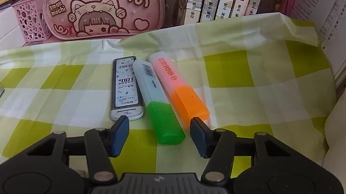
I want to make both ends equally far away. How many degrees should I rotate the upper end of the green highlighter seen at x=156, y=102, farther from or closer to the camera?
Turn it 44 degrees closer to the camera.
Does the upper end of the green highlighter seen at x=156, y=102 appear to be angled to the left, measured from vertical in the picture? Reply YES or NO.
YES
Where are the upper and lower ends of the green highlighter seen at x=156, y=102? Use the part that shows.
x=139, y=59 and x=173, y=146
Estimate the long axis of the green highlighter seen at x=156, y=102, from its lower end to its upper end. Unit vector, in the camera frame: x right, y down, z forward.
[-0.33, -0.68, 0.65]
